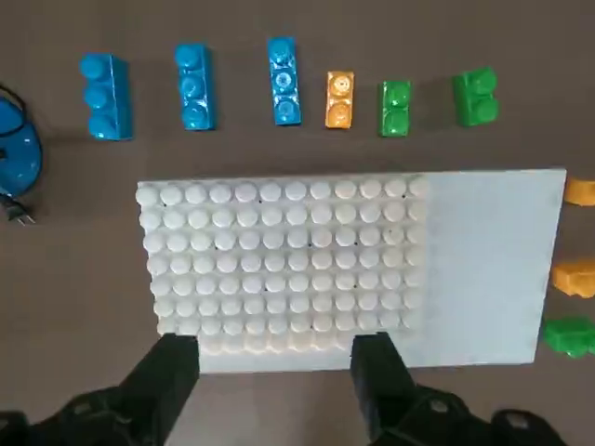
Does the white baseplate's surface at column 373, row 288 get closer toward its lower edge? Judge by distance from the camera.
nope
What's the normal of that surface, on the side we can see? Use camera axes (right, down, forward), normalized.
[0.06, 0.24, -0.97]
